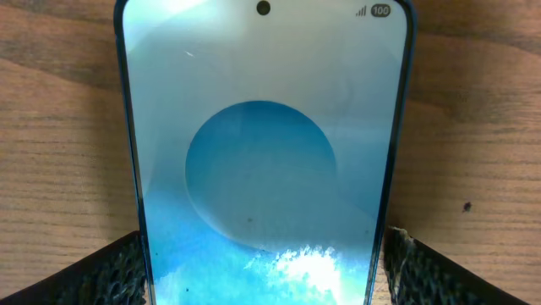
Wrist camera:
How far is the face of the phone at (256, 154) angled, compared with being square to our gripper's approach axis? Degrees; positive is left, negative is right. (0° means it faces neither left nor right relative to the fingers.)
0
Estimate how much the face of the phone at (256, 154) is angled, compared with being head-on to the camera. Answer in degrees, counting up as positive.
-17
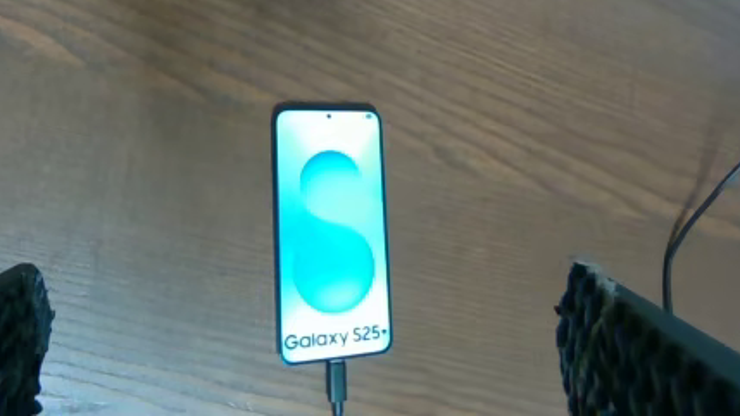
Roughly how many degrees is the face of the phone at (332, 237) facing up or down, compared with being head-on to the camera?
3 degrees down
